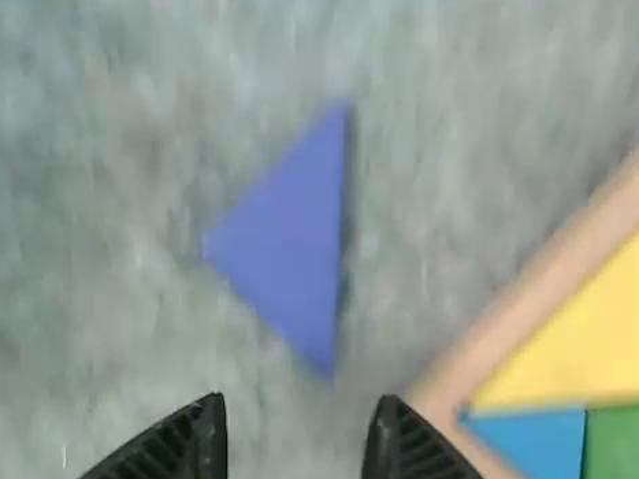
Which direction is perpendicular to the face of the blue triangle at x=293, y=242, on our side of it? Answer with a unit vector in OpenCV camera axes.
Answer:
x=0.08, y=0.17, z=-0.98
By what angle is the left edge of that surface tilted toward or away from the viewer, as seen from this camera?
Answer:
2 degrees toward.
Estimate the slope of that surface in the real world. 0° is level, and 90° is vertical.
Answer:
5 degrees.
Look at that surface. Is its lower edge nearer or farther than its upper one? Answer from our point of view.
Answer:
Farther.
